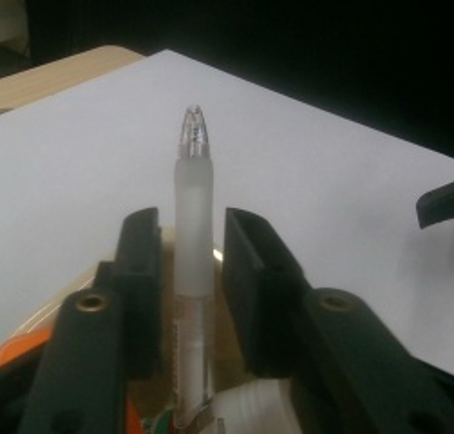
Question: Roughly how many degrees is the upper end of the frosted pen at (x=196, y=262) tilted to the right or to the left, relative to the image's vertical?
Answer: 0°.

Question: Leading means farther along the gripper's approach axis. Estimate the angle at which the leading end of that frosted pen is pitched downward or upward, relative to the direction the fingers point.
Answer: 65° up.

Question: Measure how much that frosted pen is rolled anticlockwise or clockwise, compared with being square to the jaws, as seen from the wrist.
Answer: 1° clockwise.

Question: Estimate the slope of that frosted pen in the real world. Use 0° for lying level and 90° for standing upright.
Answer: 39°.

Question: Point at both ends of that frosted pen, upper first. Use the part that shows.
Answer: (x=196, y=107) and (x=196, y=432)

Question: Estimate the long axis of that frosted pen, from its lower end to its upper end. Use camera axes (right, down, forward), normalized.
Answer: x=-0.01, y=-0.99, z=0.13

